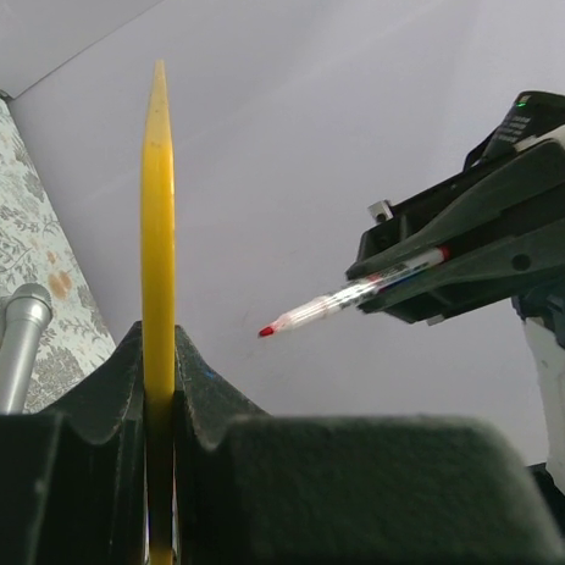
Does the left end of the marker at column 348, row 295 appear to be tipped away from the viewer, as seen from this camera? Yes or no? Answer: No.
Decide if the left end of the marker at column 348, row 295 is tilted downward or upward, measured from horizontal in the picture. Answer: Downward.
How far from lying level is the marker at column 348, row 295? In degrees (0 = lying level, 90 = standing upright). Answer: 51 deg.
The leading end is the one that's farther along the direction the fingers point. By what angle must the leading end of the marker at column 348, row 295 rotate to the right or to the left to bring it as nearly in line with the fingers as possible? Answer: Turn it 59 deg to the left.
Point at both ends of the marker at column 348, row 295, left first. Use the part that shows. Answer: column 258, row 335 and column 448, row 251
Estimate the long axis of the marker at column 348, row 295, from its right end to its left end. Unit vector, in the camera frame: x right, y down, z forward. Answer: (-0.73, 0.29, -0.62)
